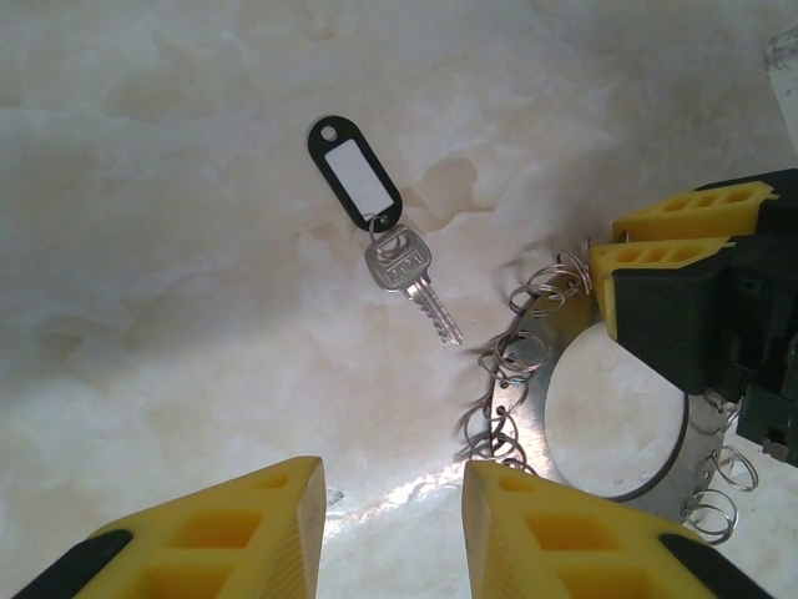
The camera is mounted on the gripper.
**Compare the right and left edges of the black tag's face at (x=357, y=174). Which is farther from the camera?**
Right.

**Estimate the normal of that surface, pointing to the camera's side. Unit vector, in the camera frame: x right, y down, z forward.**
(0.31, -0.02, -0.95)

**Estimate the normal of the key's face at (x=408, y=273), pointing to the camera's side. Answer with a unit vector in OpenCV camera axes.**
(0.33, 0.01, -0.94)

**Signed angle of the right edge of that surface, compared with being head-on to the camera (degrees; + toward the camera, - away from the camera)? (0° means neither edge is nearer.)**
-20

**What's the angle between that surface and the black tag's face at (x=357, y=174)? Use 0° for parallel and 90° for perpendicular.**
2 deg.

